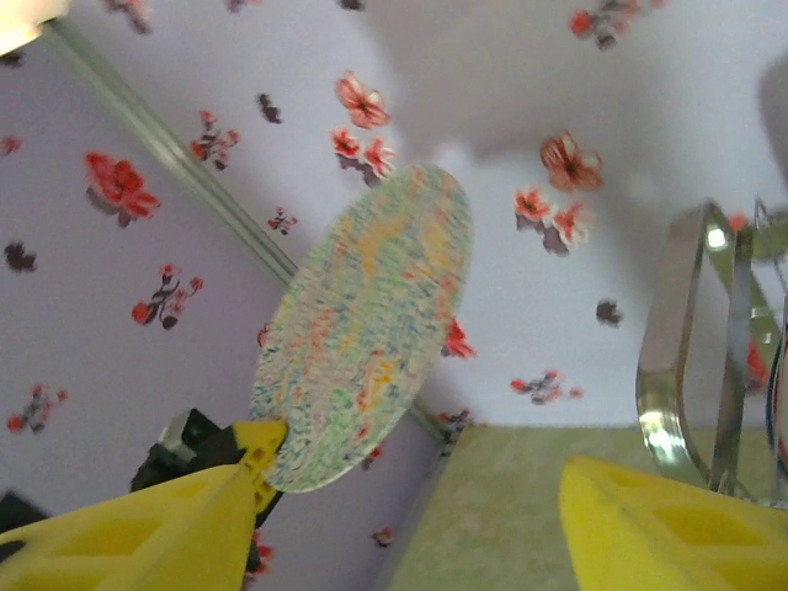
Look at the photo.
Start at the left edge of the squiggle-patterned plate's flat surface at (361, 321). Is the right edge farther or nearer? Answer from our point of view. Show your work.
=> Normal (right, down, forward): (-0.76, -0.42, -0.50)
Result: nearer
